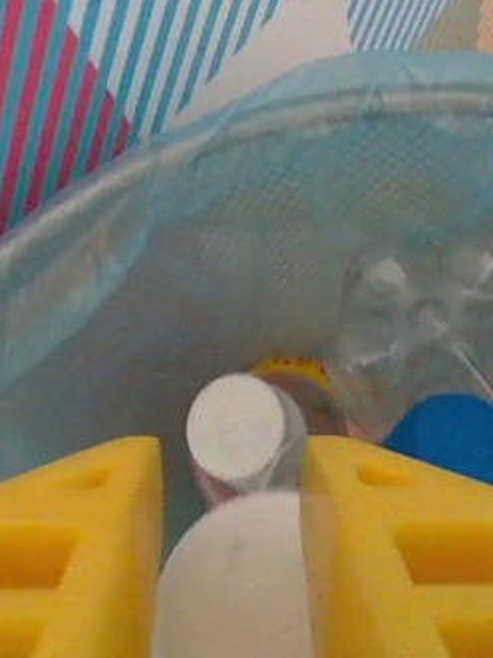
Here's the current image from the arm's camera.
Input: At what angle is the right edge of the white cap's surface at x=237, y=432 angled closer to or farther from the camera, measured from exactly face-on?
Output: 15 degrees closer to the camera.
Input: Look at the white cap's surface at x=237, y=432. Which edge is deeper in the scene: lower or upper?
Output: The upper edge.
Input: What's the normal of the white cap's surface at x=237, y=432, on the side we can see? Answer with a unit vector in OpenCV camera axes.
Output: [-0.24, -0.33, -0.91]
